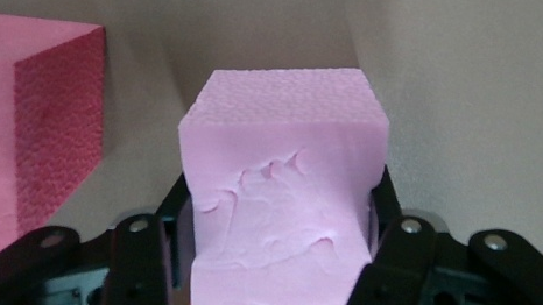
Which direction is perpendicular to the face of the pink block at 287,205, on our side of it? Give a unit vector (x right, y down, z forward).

(-0.01, 0.44, -0.90)

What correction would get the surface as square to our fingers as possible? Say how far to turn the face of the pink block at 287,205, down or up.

turn it 6° up

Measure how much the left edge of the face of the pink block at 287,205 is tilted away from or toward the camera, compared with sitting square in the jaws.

5° toward

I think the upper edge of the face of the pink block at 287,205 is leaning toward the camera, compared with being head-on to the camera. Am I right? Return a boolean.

true

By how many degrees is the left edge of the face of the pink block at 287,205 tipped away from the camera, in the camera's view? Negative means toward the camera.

-2

